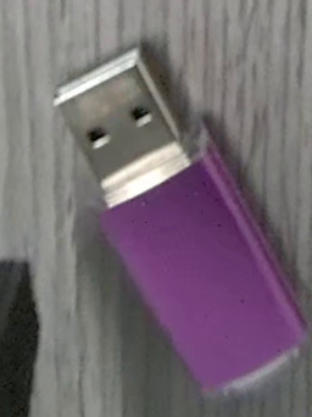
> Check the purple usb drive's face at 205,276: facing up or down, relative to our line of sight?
down
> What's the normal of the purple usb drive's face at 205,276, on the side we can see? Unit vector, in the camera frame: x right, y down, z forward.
(0.11, 0.53, -0.84)
